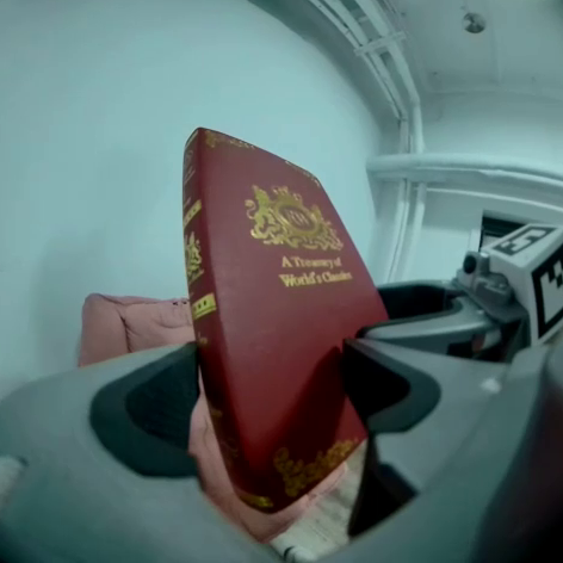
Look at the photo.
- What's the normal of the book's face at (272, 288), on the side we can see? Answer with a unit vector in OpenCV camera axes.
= (0.58, -0.37, -0.73)
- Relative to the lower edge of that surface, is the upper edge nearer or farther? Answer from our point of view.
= Farther.
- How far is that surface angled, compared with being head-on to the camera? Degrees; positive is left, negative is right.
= -35
